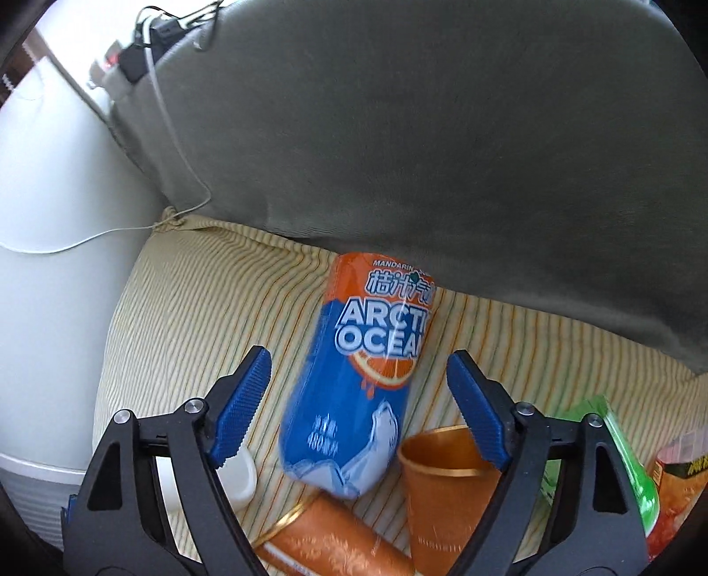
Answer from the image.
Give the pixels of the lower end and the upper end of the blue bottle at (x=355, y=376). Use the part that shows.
(x=322, y=494) and (x=385, y=256)
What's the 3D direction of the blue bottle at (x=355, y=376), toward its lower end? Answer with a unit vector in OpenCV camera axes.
(-0.25, 0.93, -0.28)
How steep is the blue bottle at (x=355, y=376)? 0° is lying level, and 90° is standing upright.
1 degree
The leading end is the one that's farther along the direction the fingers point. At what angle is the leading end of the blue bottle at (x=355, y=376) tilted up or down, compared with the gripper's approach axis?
57 degrees up
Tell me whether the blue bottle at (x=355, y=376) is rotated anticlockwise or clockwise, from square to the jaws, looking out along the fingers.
clockwise
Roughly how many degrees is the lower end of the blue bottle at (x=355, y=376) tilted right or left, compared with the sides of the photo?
15 degrees left
